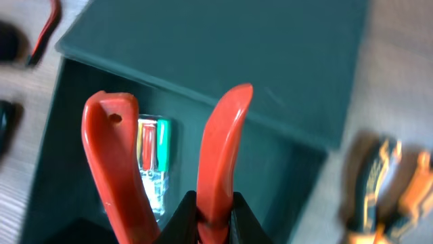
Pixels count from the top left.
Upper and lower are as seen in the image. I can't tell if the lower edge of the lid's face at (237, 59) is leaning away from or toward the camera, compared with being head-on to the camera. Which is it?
toward the camera
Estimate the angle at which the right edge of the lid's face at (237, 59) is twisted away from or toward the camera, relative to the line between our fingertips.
4 degrees away from the camera
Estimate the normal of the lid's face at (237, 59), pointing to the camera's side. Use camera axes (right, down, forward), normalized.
[0.07, -0.38, -0.92]
